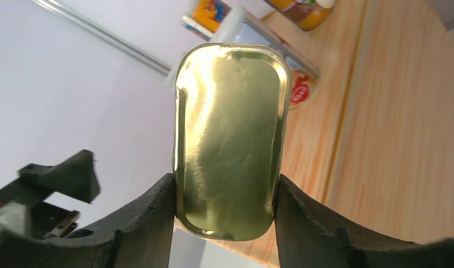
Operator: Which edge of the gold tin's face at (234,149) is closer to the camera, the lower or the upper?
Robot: Upper.
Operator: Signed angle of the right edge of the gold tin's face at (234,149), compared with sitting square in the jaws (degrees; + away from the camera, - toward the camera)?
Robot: -4
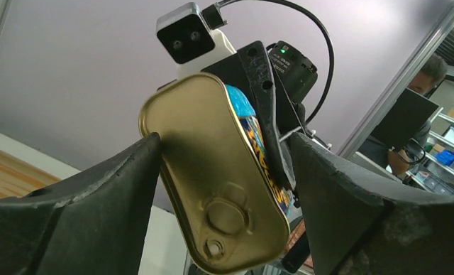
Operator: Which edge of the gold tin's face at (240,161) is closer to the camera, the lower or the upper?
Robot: Upper.
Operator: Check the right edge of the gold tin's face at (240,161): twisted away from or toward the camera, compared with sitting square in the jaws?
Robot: Toward.
